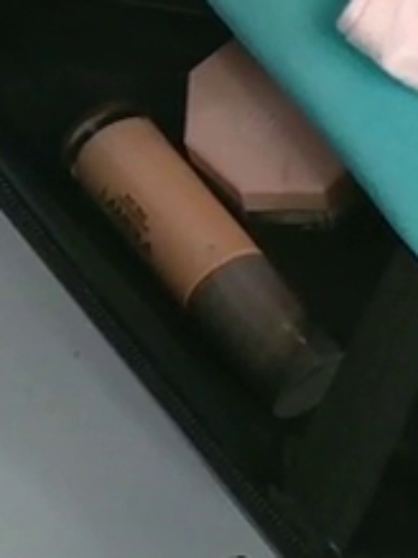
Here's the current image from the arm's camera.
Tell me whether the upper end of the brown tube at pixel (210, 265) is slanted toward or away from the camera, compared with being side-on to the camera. Away.
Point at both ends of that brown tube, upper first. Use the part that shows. (86, 118) and (322, 399)
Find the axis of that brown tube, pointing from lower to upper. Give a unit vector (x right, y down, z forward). [-0.56, -0.70, 0.44]
